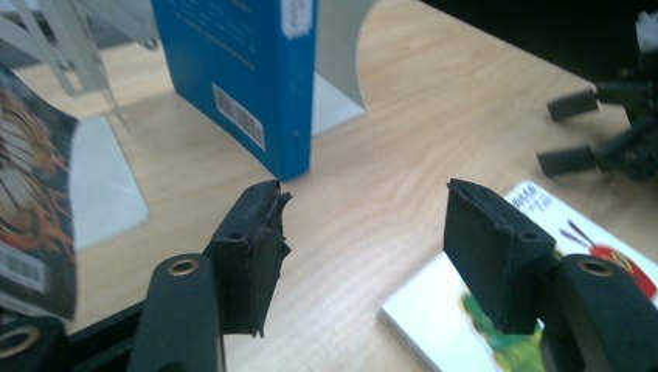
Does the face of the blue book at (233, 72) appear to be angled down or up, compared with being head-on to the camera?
down
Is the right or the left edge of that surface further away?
the left edge
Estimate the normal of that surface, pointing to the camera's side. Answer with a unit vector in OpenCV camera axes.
(-0.71, 0.50, -0.51)
